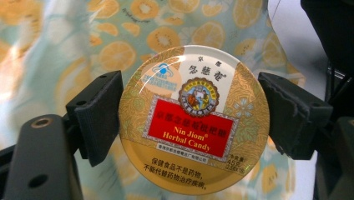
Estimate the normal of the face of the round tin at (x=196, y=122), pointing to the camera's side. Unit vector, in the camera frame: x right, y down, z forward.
x=-0.08, y=0.04, z=-1.00

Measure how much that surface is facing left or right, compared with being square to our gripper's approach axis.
Left by 5 degrees.

